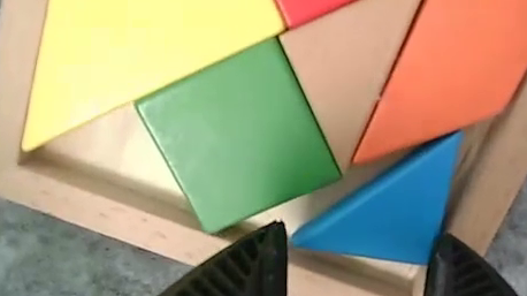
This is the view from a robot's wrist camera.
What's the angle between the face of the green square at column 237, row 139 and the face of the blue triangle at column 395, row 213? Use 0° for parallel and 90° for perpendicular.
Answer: 3 degrees
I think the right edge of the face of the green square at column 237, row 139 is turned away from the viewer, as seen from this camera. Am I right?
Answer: no
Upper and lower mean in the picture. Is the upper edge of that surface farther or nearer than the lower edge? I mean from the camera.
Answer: nearer
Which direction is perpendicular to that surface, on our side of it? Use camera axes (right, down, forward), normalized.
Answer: [-0.21, 0.28, -0.94]
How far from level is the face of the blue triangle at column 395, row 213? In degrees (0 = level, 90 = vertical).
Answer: 4 degrees
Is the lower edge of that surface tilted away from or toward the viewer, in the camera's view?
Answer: away
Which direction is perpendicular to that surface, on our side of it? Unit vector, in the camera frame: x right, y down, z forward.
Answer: [-0.21, 0.33, -0.92]
